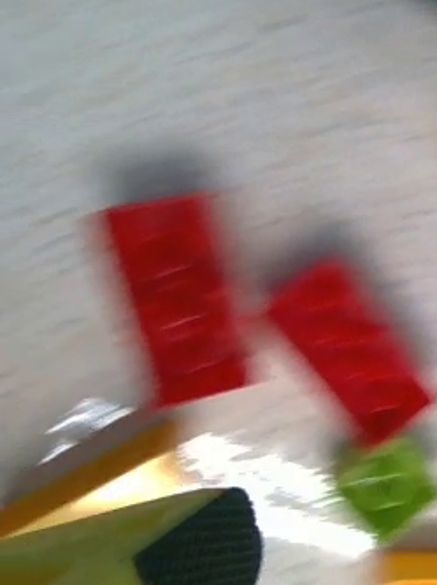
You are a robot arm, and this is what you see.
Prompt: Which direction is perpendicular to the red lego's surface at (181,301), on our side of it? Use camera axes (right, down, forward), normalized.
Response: (-0.04, 0.16, -0.99)

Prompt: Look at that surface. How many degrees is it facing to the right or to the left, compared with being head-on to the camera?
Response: 5° left

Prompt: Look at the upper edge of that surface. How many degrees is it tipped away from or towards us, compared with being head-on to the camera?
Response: 10° towards

